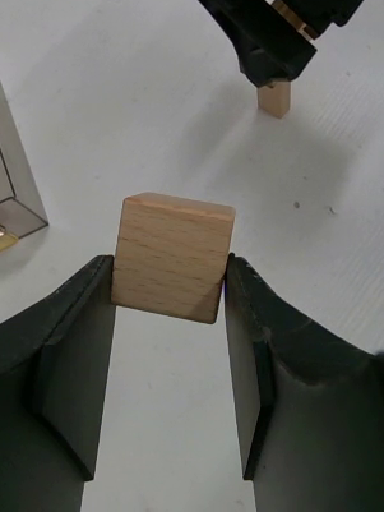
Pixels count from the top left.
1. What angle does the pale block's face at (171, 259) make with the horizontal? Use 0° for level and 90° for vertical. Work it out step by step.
Normal (right, down, forward): (-0.10, 0.19, -0.98)
Up: (-0.17, -0.25, -0.95)
Result: 26°
